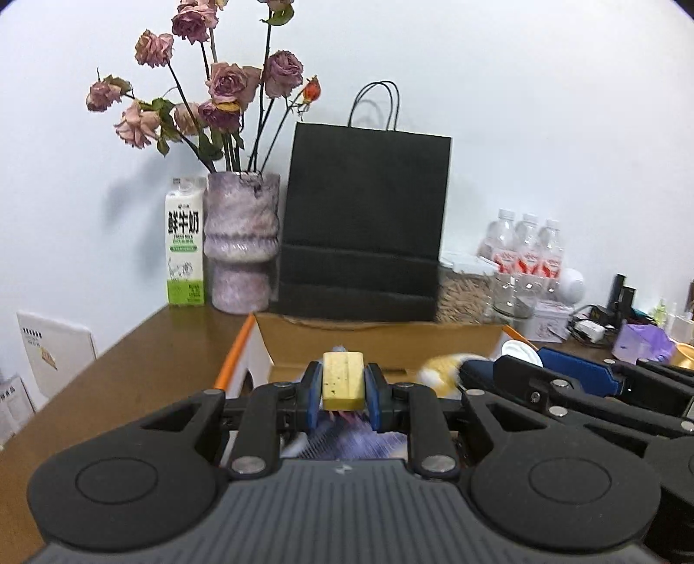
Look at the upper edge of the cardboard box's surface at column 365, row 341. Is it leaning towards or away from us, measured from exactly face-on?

Towards

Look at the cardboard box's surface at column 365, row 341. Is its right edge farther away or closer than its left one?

Farther away

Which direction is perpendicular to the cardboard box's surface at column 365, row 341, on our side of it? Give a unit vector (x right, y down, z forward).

x=0.08, y=0.29, z=-0.95

